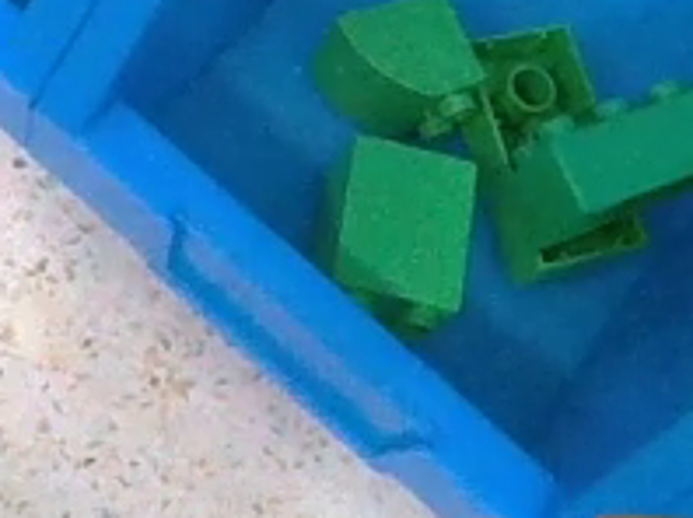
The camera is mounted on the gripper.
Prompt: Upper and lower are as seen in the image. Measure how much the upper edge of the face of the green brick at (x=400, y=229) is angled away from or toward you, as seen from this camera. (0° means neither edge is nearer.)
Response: away from me by 16°

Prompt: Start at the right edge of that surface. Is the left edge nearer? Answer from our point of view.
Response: yes

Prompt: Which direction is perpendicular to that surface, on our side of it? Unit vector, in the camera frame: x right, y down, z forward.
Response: [0.24, -0.25, -0.94]

